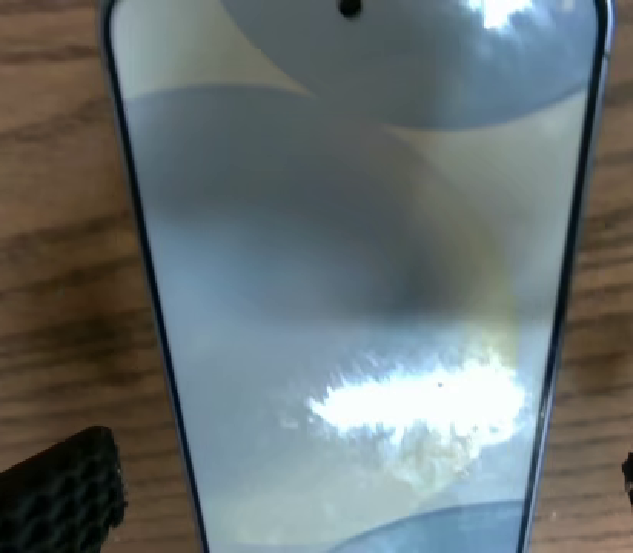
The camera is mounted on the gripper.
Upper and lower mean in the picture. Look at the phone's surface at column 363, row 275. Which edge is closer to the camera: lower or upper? upper
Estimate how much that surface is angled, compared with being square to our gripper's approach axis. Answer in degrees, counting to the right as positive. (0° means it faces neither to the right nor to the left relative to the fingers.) -1
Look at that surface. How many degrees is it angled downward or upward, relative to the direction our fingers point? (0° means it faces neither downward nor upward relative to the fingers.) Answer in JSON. {"direction": "up", "degrees": 5}
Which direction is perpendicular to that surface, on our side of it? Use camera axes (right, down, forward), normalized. [-0.10, 0.36, -0.93]
